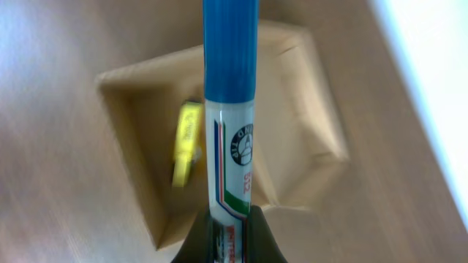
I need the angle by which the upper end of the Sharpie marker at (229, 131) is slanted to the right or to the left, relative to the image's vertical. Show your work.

Ends: upper (229, 0); lower (229, 261)
Result: 0 degrees.

